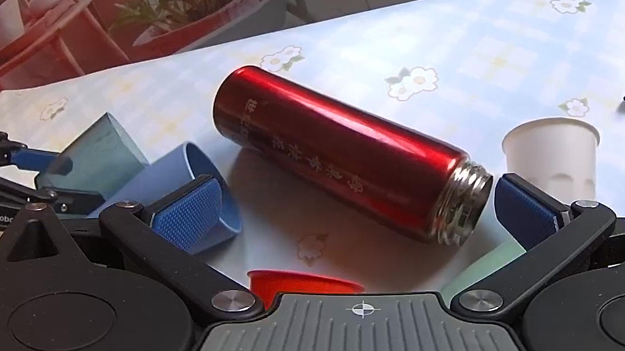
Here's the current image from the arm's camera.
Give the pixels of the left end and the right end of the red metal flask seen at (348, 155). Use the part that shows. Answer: (219, 86) and (479, 219)
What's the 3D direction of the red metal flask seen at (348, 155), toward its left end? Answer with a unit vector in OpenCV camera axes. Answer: x=-0.76, y=-0.44, z=0.49
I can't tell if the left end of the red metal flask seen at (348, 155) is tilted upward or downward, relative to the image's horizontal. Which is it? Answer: Up
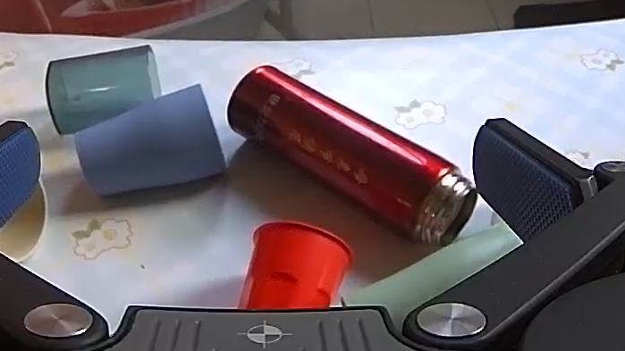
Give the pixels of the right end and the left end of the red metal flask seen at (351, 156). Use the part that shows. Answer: (466, 223) and (236, 85)
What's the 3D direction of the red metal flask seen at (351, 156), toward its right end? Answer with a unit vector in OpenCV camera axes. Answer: x=0.74, y=0.49, z=-0.47
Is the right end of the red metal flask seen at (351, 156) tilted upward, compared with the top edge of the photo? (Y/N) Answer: N
